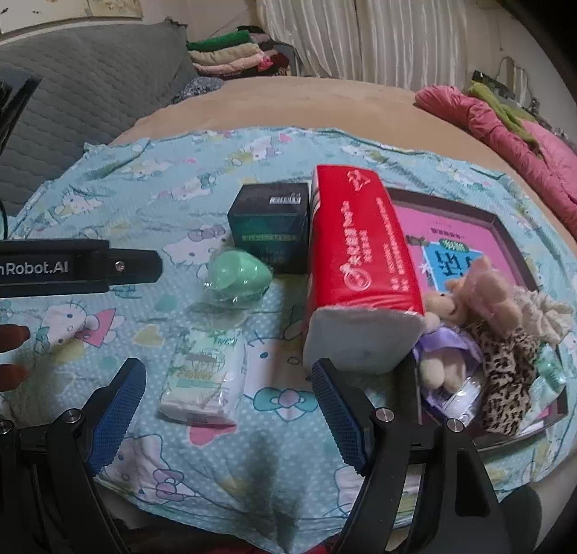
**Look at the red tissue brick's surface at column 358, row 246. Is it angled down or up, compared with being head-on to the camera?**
Up

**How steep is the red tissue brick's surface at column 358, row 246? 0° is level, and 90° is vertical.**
3 deg

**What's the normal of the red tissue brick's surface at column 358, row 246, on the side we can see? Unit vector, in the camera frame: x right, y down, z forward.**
x=-0.02, y=-0.66, z=-0.75

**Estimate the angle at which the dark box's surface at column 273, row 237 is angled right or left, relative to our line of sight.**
9 deg left

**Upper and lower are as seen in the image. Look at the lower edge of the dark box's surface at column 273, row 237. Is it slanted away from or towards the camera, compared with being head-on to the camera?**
Away from the camera

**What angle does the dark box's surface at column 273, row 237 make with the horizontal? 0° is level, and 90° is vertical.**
82 deg

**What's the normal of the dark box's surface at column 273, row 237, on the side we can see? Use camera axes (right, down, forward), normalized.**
x=-0.09, y=0.66, z=-0.75

